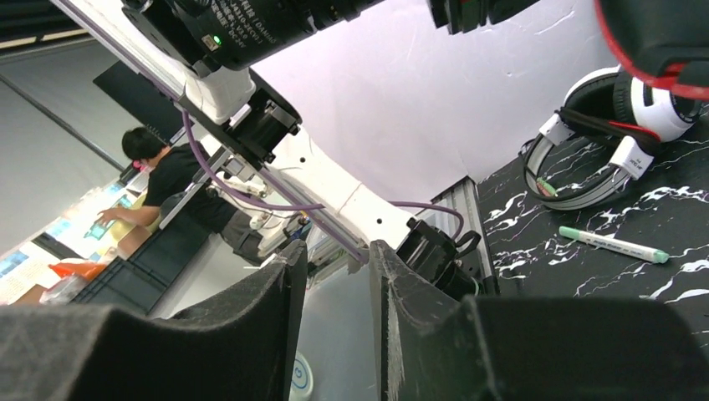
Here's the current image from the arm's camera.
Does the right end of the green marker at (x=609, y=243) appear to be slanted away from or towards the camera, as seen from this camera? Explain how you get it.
Ends: right (x=668, y=259); left (x=559, y=230)
Axis, left to right (right, down, forward): (0.26, 0.13, -0.96)
Result: Towards.

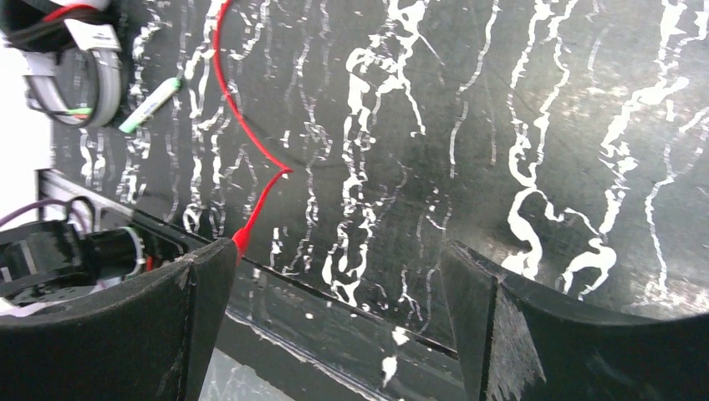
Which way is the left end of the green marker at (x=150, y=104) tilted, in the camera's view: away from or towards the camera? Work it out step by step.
Ends: left (x=122, y=131); right (x=178, y=78)
Axis, right to left (right, down, forward): (-0.80, 0.34, 0.50)
Result: Away.

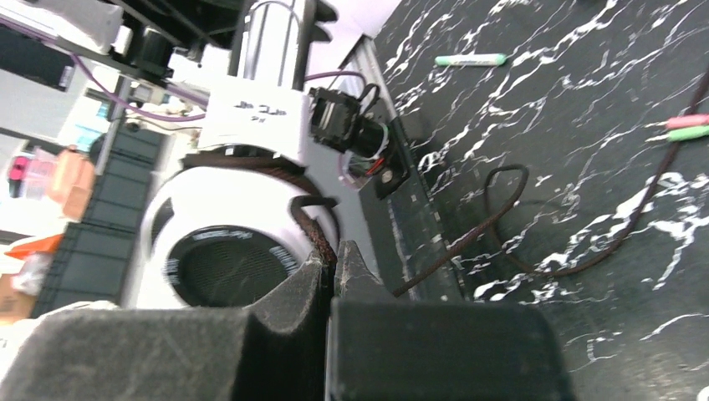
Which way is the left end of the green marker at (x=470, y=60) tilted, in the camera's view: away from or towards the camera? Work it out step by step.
Ends: left (x=435, y=60); right (x=506, y=60)
Axis, right to left (right, down, forward): (-0.46, -0.31, 0.83)
Result: Away.

